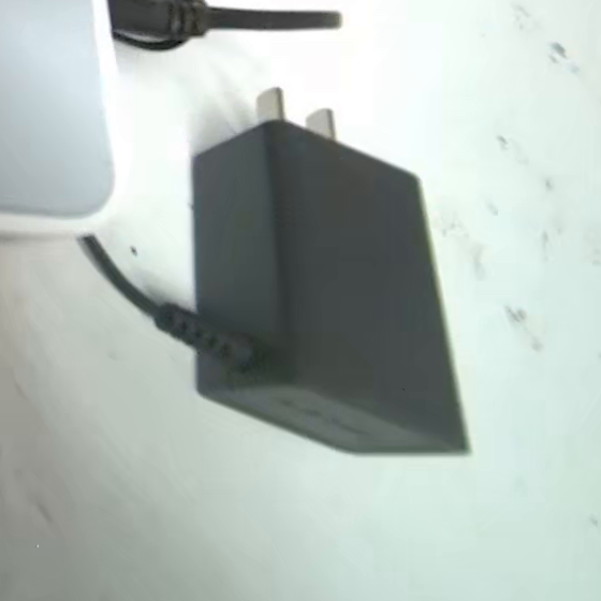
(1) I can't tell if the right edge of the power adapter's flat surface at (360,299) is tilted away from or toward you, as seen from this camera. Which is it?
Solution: Away.
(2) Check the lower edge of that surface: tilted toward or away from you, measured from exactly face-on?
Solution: Toward.
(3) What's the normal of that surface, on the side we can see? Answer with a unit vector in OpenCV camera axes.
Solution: x=0.71, y=-0.19, z=-0.67
